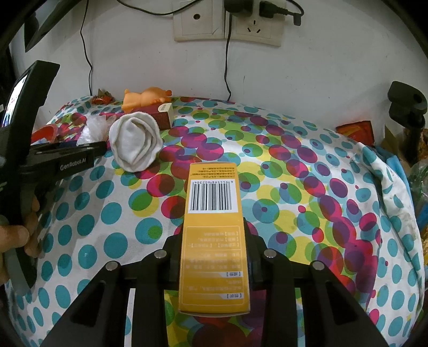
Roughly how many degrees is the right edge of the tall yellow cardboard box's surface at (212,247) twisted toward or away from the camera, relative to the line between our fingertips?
toward the camera by 1°
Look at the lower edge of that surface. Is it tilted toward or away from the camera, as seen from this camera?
toward the camera
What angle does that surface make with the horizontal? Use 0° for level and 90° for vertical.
1°
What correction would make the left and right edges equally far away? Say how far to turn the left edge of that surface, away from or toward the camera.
turn it toward the camera by 2°
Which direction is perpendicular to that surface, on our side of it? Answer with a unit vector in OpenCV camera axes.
x=-0.02, y=-0.67, z=-0.75
